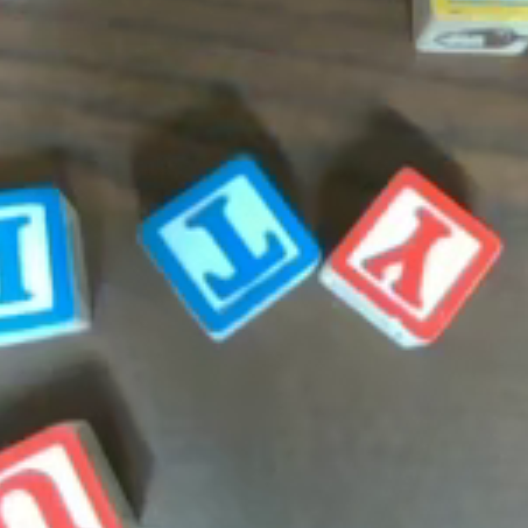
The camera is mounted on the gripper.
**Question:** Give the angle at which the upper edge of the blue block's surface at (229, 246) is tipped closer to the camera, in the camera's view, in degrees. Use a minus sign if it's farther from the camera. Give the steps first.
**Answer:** Normal (right, down, forward): x=0.01, y=-0.12, z=-0.99
Result: -8

